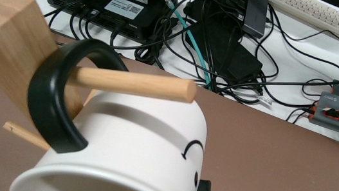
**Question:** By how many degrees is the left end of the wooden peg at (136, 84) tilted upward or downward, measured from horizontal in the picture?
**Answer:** 8 degrees up

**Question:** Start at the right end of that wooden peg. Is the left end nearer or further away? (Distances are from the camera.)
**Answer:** further away

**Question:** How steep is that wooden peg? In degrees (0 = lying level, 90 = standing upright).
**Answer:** 19 degrees

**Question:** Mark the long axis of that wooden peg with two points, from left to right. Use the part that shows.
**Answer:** (68, 74) and (196, 92)

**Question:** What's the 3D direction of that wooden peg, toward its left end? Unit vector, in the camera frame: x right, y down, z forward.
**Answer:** x=-0.89, y=-0.13, z=0.44

